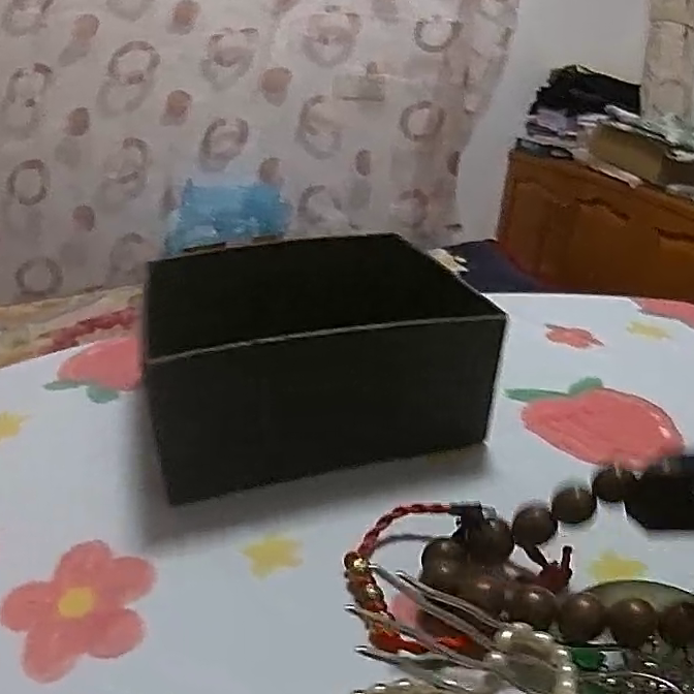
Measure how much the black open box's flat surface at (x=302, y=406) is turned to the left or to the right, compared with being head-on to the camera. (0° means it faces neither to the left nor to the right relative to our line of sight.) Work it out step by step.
Normal (right, down, forward): x=0.28, y=0.41, z=-0.87
Result: 16° to the right
